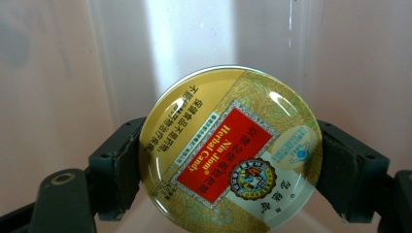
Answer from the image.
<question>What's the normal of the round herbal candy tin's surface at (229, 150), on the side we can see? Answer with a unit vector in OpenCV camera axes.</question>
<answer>(-0.01, 0.22, -0.98)</answer>
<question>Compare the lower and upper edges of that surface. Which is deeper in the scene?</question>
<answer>The lower edge.</answer>
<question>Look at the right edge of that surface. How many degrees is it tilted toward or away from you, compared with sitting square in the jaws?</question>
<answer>Toward me by 1 deg.</answer>
